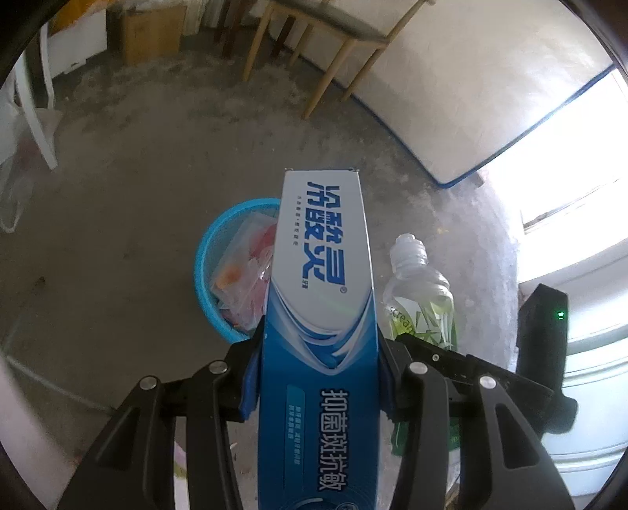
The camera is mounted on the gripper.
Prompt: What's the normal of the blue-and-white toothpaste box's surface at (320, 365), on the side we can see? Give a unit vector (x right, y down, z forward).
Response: (0.02, -0.61, -0.79)

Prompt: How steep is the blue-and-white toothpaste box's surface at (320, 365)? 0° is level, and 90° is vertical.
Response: 28°.

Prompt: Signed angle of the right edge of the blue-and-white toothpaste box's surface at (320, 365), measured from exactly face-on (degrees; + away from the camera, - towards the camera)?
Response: 2

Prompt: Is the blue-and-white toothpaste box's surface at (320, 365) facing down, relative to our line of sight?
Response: No.

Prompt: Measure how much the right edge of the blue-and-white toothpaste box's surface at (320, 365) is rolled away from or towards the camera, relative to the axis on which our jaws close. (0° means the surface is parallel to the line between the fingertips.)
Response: 0°.

